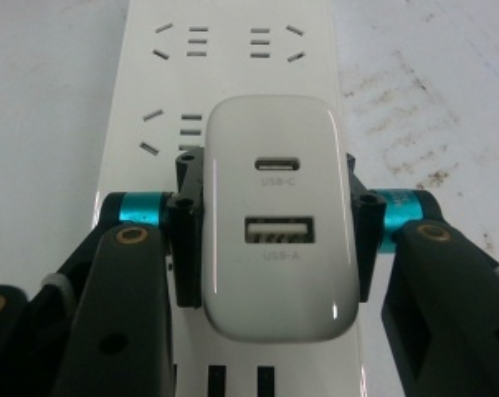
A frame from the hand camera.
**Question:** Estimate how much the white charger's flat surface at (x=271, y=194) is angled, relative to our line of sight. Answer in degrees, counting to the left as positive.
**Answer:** -5

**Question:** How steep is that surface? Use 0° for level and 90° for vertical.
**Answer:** 2 degrees

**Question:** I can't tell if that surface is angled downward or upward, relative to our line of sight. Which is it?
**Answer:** up

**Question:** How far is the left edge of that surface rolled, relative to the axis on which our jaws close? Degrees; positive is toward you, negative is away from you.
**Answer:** -2

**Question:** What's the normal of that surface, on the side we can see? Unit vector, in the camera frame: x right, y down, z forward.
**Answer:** x=0.02, y=-0.34, z=-0.94

